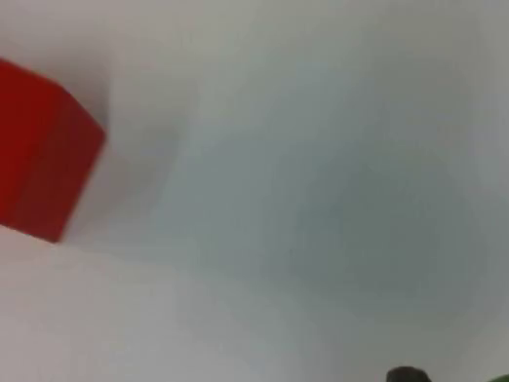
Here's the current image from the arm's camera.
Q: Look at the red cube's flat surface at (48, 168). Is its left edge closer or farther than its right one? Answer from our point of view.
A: closer
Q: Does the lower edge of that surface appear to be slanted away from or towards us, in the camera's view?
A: away
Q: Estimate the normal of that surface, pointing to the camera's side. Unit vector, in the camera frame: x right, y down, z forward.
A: [0.91, 0.41, -0.10]
